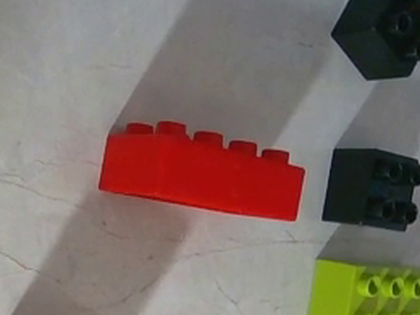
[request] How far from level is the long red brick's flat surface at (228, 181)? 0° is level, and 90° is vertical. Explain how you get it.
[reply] Normal (right, down, forward): x=0.67, y=0.05, z=-0.74
Up: x=0.69, y=0.03, z=-0.73
Result: 2°
